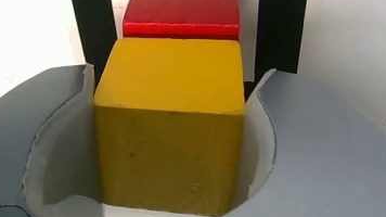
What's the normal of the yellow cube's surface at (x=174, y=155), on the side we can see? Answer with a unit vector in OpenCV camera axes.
x=-0.01, y=0.48, z=-0.88
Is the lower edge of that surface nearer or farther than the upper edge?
Farther
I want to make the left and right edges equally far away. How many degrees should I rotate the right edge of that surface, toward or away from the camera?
Turn it away from the camera by 4 deg
